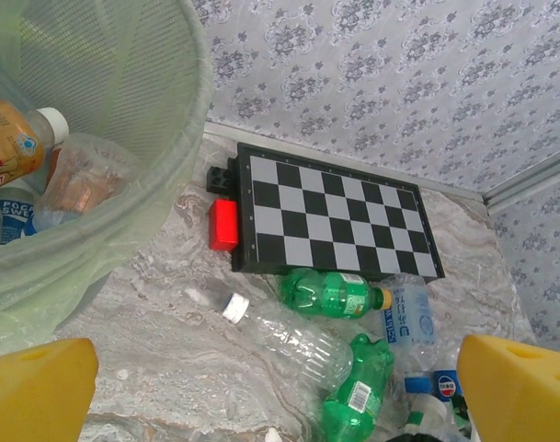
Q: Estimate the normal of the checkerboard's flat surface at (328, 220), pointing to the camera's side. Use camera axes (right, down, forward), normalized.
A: (0.46, -0.43, -0.78)
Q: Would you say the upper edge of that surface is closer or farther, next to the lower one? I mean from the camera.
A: farther
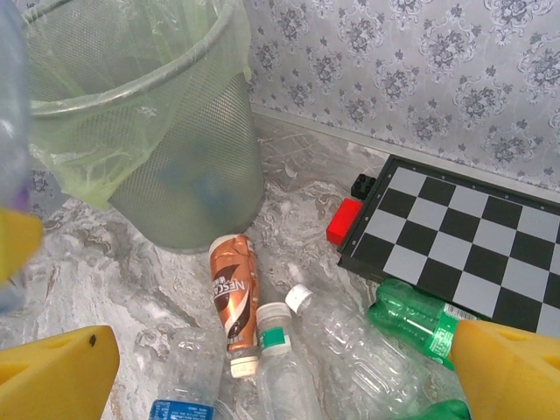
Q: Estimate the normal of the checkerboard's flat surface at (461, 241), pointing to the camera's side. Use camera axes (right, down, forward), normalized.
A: (-0.16, -0.57, -0.81)
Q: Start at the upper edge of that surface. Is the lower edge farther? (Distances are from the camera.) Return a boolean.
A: false
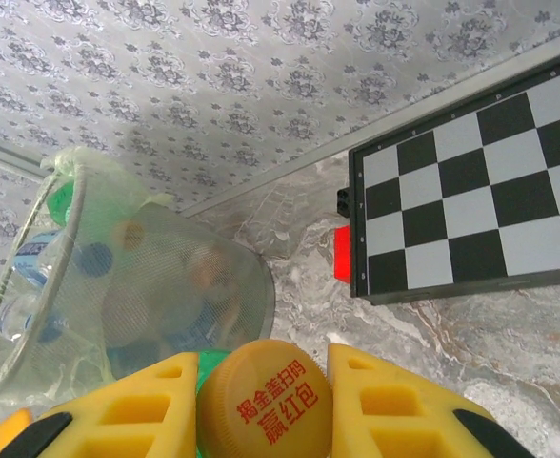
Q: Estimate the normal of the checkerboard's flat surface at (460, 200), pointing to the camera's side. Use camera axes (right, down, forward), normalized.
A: (-0.68, -0.34, -0.65)
